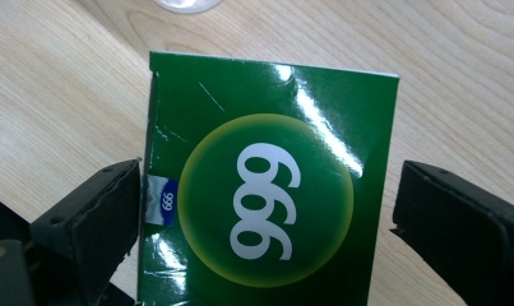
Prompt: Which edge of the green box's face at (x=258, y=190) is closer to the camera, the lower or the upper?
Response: the upper edge

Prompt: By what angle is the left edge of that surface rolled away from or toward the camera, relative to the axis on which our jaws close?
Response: away from the camera by 1°

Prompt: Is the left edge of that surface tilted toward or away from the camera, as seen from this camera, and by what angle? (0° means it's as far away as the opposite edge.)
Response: toward the camera by 3°

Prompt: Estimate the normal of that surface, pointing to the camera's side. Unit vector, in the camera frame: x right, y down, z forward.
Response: (0.04, 0.08, -1.00)

